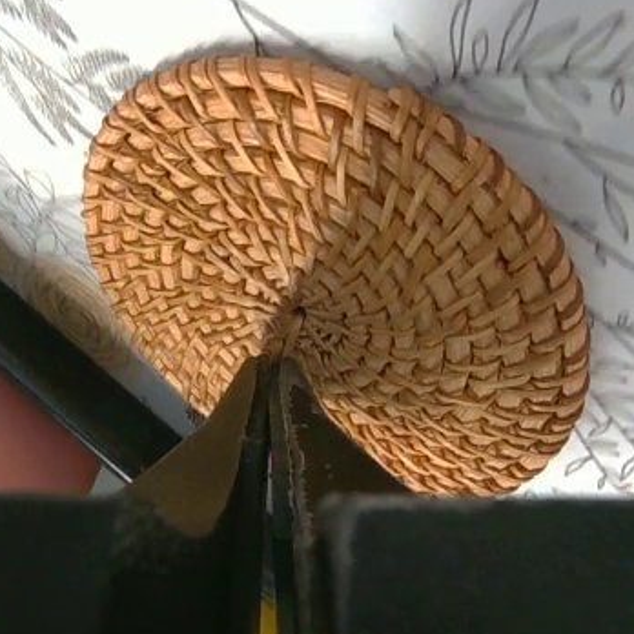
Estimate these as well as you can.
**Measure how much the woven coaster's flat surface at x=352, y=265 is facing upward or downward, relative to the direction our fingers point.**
10 degrees up

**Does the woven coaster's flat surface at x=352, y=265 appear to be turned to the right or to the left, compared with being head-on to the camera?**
Left

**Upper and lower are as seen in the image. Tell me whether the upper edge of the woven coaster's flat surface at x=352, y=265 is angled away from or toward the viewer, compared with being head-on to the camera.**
Toward

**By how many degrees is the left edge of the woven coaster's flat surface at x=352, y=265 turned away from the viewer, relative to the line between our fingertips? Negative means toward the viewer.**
28

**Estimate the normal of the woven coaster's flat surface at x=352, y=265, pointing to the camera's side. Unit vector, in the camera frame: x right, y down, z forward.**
(-0.43, 0.60, -0.67)

